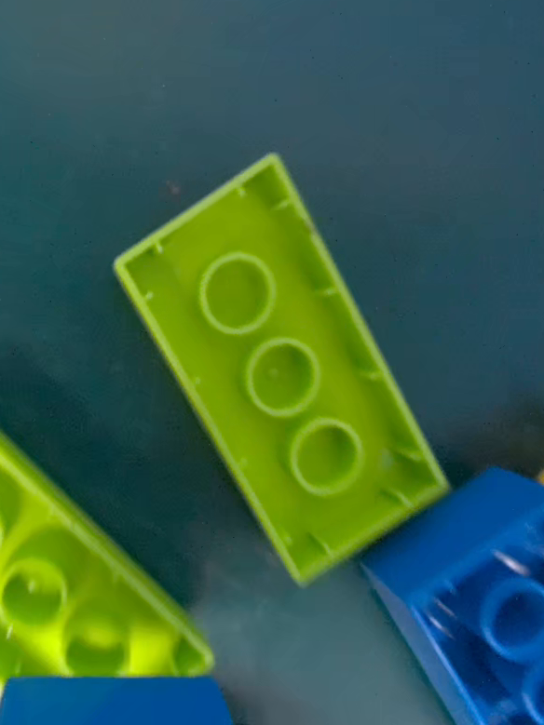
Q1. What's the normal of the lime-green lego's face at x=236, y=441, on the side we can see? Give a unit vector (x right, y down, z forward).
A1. [0.31, 0.07, -0.95]

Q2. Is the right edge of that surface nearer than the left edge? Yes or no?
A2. No

